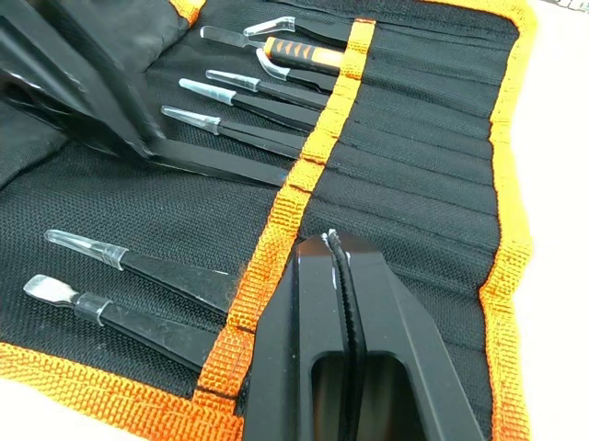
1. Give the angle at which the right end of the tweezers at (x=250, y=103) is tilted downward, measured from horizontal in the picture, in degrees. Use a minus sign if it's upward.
17
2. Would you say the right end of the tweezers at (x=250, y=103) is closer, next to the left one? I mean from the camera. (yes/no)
Yes.
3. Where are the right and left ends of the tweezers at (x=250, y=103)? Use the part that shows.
(x=316, y=123) and (x=179, y=82)
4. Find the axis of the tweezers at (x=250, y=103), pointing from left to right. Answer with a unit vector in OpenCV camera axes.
x=0.92, y=0.34, z=-0.21
